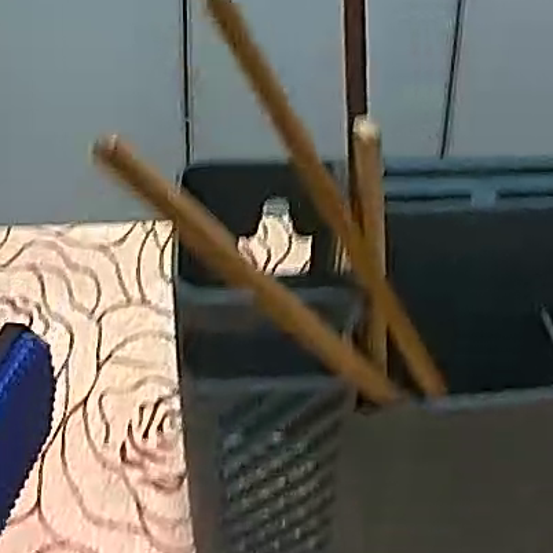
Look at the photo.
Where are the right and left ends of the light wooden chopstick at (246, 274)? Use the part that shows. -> (395, 406) and (101, 138)
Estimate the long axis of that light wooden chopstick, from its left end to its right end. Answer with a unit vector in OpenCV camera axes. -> x=0.49, y=0.47, z=0.73
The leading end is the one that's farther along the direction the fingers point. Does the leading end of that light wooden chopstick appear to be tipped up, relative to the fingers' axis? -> No
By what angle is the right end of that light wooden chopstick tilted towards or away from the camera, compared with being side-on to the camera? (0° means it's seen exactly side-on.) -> Away from the camera by 49 deg
